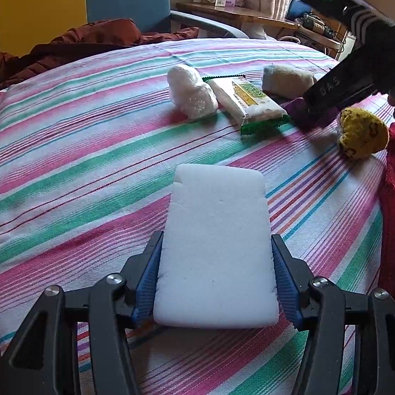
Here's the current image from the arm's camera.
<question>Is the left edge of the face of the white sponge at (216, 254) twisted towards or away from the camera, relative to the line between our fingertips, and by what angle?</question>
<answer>towards by 5 degrees</answer>
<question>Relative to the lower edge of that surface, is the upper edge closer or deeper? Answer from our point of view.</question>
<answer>deeper</answer>
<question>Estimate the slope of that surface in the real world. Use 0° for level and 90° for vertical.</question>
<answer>2 degrees</answer>
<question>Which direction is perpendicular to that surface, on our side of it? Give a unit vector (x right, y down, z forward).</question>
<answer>[0.04, -0.60, -0.80]</answer>
